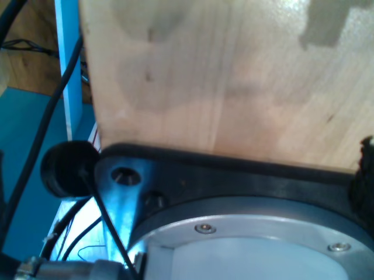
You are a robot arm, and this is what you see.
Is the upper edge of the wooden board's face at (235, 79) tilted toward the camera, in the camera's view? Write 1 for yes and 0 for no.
1

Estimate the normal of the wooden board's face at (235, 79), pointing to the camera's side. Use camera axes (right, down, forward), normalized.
x=-0.09, y=0.72, z=-0.68

